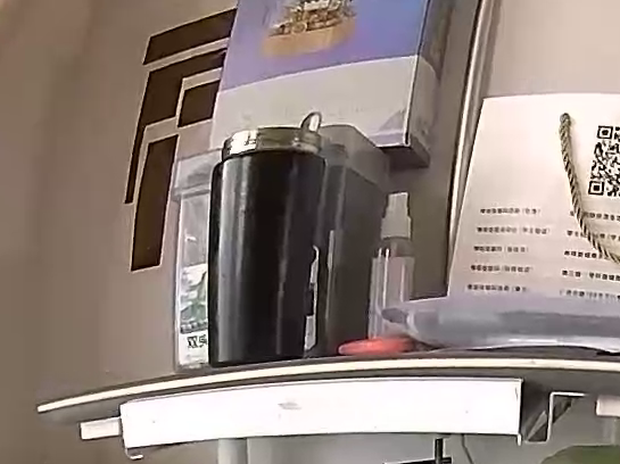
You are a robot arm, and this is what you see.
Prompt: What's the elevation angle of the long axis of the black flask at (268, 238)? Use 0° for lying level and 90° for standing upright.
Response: 87°

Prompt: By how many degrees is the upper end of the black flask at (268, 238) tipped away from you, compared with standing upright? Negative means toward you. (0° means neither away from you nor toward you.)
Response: -2

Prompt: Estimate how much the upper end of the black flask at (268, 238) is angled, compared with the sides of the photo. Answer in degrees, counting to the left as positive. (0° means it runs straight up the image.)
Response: -2

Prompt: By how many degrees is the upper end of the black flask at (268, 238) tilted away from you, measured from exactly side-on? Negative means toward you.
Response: 8

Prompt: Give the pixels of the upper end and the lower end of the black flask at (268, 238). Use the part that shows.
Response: (277, 116) and (267, 362)

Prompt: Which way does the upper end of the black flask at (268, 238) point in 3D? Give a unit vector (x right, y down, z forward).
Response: (-0.02, -0.99, 0.13)

